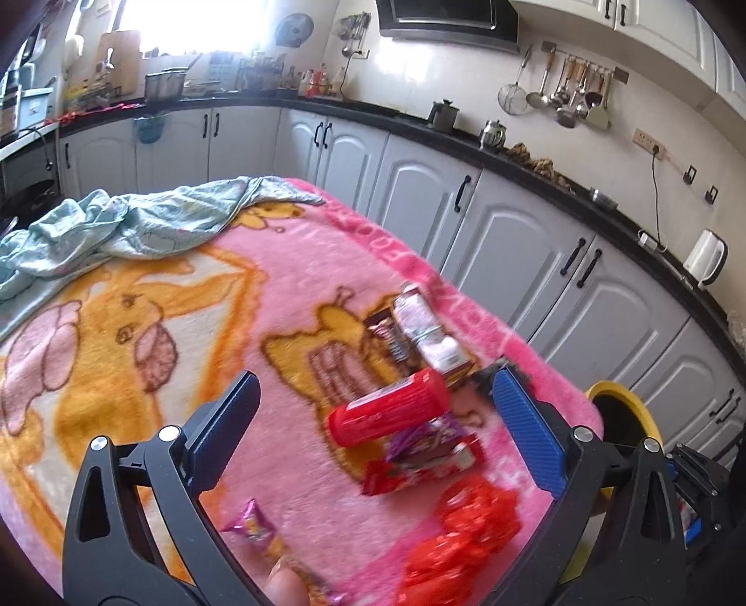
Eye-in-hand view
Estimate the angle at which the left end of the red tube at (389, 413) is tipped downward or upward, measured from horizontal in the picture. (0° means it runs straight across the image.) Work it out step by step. Ends: left (329, 434); right (448, 388)
Result: down by 21 deg
